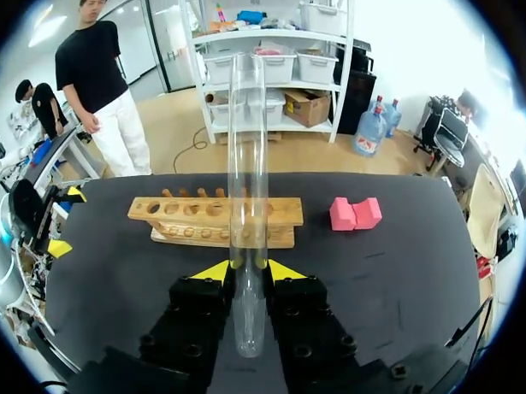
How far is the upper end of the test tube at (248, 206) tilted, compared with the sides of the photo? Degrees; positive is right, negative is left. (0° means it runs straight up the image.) -1
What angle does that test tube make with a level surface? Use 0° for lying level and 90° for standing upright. 35°
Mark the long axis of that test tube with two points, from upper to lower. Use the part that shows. (247, 53) and (251, 357)
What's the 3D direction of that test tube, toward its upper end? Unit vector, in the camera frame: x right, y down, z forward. [-0.01, -1.00, 0.01]
